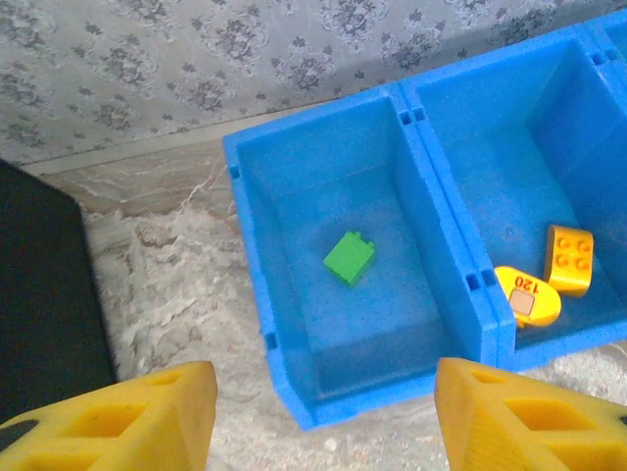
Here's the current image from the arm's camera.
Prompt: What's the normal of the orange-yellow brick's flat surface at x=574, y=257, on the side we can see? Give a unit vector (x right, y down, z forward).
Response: (-0.18, -0.38, -0.91)

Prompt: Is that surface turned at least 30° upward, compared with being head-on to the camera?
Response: Nope.

